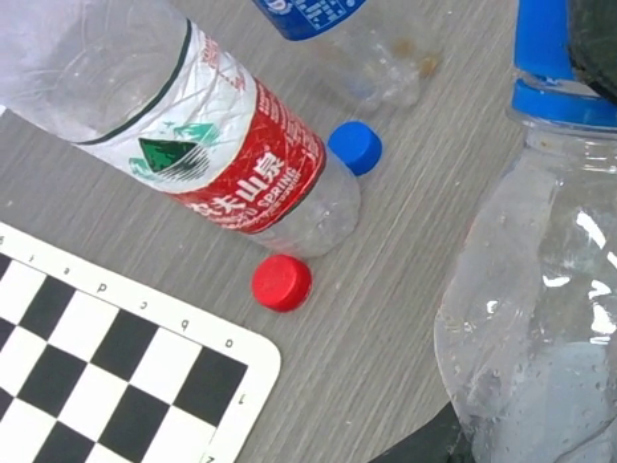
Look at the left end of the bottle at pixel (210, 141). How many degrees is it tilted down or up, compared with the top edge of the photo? 34 deg up.
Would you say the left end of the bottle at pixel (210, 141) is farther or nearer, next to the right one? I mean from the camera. Nearer.
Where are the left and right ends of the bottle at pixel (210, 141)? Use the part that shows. (13, 7) and (348, 236)
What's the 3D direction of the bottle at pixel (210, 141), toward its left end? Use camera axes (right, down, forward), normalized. x=-0.59, y=-0.39, z=-0.70
